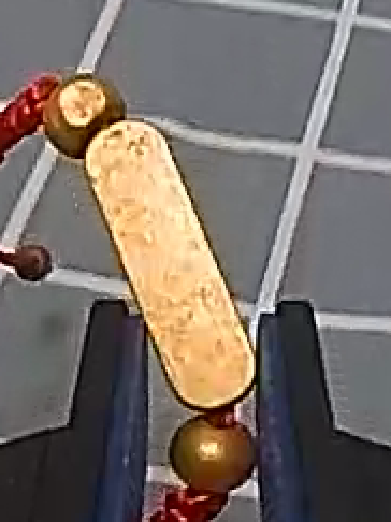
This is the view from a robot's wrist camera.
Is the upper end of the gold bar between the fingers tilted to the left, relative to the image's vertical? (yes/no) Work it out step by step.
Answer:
Ends: upper (119,120); lower (222,410)
Result: yes
